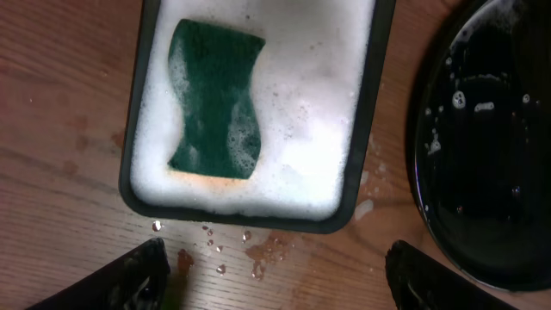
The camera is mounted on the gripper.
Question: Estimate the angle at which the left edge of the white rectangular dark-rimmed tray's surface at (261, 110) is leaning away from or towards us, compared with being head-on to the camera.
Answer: towards by 9°

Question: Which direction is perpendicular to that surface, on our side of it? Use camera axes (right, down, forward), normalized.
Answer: x=0.21, y=0.12, z=-0.97

